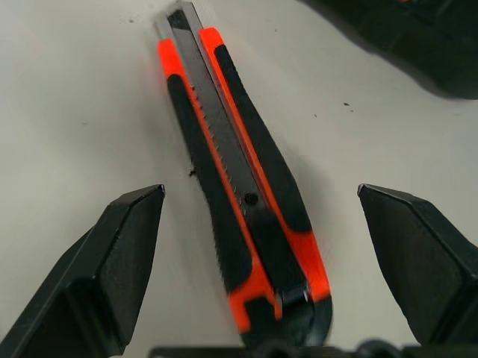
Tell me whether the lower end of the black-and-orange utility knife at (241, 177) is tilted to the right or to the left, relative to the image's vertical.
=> right
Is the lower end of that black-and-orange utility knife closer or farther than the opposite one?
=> closer
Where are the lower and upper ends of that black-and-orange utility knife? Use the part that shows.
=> (308, 349) and (173, 3)
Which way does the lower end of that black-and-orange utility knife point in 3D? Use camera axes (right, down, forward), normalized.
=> [0.34, 0.89, -0.29]
